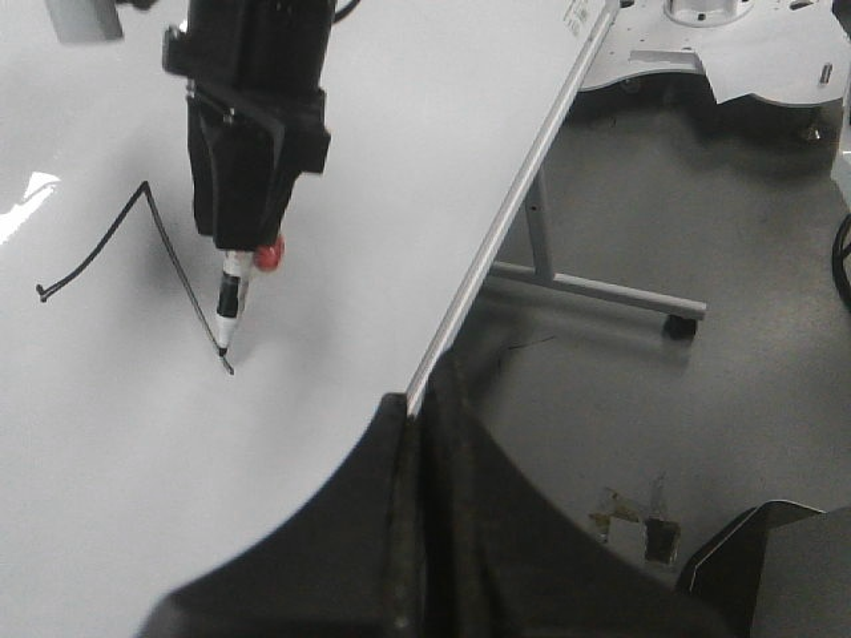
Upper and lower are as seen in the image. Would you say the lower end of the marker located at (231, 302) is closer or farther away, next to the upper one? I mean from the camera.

Farther away.

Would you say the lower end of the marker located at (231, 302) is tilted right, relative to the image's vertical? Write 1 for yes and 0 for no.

0

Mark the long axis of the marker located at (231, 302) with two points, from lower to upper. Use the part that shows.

(220, 355) and (241, 249)

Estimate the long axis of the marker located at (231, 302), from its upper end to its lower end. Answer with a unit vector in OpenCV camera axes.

[-0.31, 0.76, 0.57]

